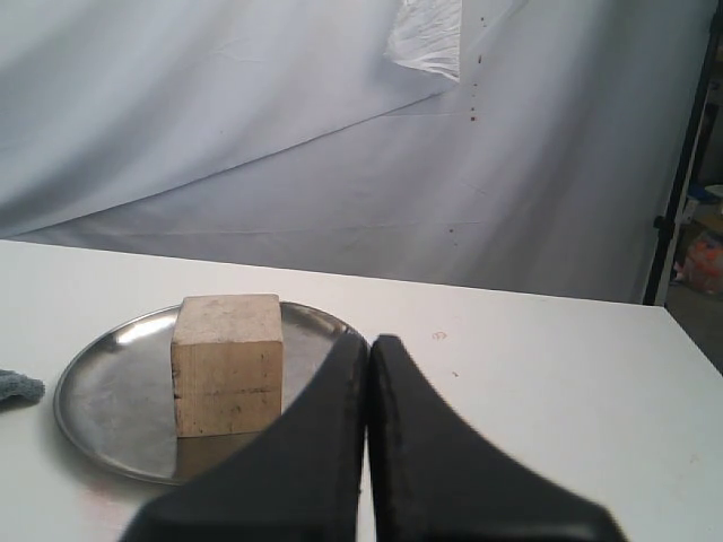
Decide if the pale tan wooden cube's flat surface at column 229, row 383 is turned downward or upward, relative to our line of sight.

Down

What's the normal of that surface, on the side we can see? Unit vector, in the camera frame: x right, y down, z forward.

[0.20, 0.41, -0.89]

